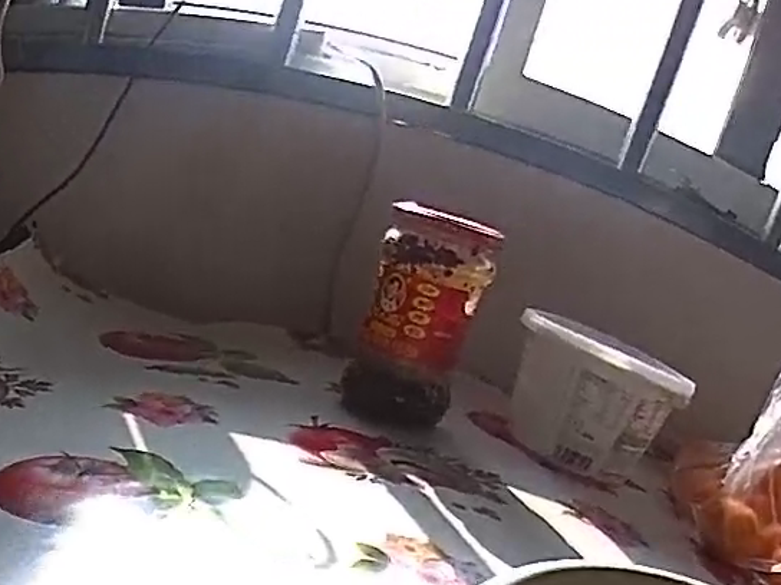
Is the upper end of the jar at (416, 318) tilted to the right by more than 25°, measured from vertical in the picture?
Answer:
No
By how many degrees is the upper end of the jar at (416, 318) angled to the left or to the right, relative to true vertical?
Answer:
2° left
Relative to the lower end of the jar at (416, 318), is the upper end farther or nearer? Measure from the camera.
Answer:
Nearer
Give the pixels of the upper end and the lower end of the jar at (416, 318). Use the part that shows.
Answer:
(445, 212) and (388, 425)
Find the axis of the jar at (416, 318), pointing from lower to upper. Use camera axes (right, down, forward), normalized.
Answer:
(0.24, -0.96, -0.13)
